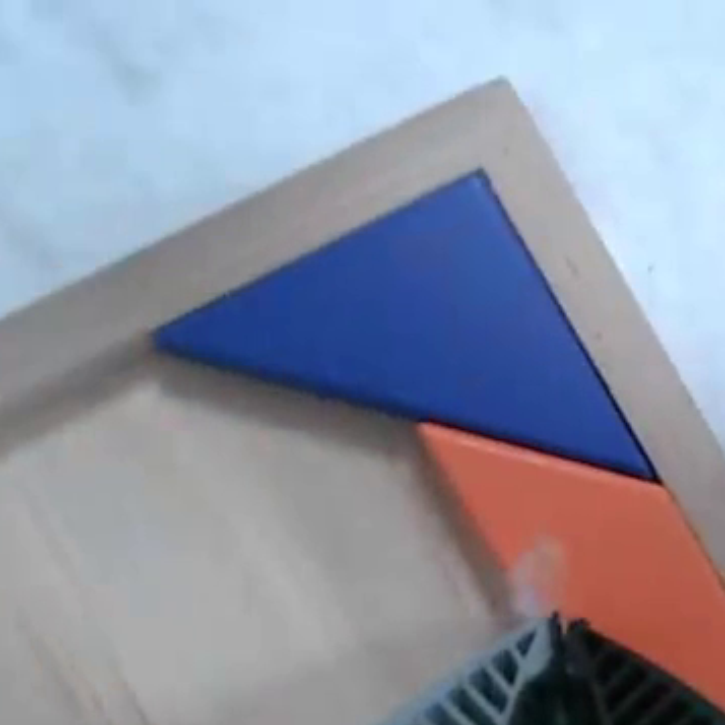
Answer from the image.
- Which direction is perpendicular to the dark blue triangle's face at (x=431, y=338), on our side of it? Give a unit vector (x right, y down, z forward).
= x=-0.15, y=-0.17, z=-0.97
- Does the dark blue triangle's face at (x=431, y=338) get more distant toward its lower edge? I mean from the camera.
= No.
